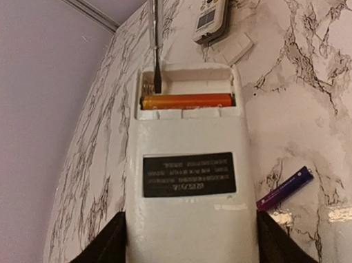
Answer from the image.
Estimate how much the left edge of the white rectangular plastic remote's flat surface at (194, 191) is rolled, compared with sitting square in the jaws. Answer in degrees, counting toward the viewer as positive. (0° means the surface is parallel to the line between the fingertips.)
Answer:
0
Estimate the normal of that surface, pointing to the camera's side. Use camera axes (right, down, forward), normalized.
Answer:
(-0.08, -0.38, -0.92)
